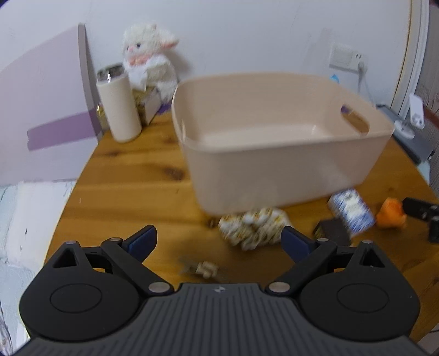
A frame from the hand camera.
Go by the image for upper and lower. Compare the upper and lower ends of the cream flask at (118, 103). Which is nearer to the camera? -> the upper end
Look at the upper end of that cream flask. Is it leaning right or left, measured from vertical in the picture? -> left
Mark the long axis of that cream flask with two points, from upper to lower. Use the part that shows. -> (109, 66) and (130, 140)
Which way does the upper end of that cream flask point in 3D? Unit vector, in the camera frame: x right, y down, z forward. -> x=-0.03, y=-0.70, z=-0.72
